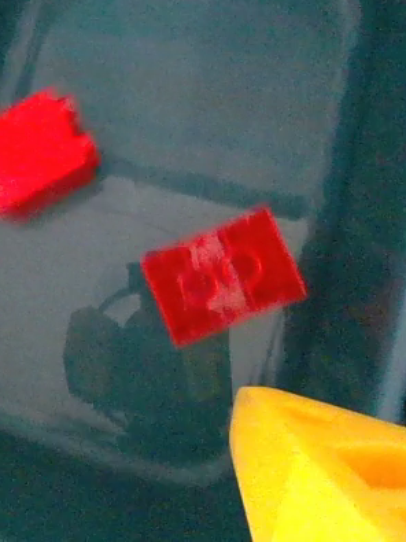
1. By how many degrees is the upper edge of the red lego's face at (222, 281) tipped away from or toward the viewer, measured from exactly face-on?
toward by 3°
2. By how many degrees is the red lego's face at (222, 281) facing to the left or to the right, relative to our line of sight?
right by 4°
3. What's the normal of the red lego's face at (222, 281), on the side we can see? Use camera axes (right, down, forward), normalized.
(0.04, 0.04, -1.00)
